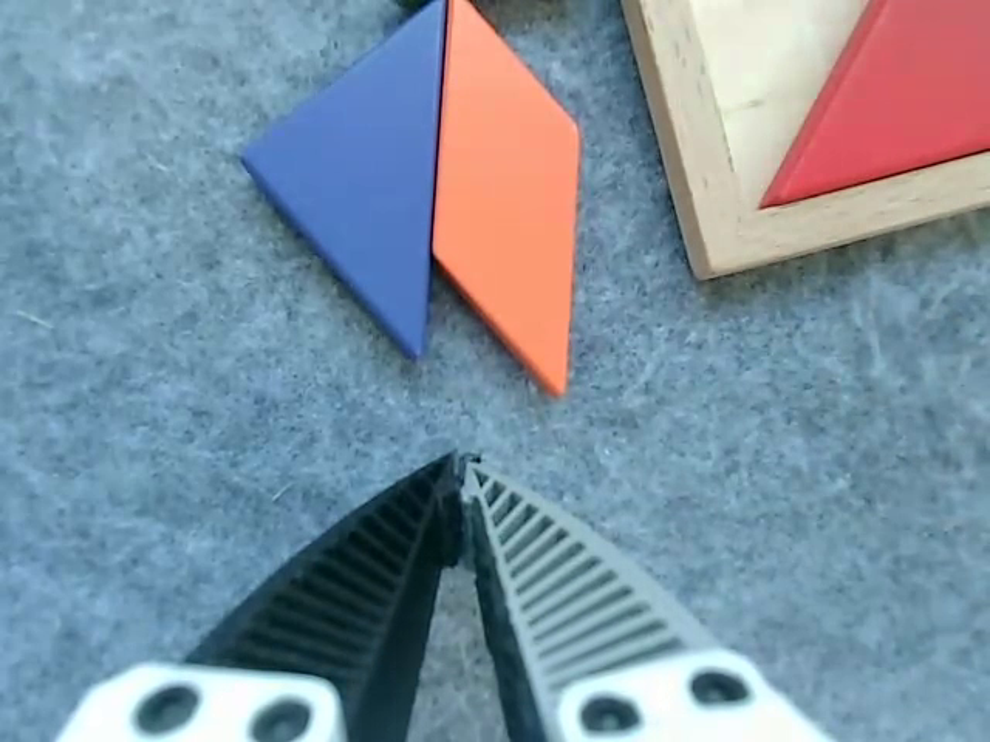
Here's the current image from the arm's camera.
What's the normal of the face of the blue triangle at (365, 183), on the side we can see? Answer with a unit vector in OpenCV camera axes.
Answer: x=0.08, y=-0.04, z=-1.00
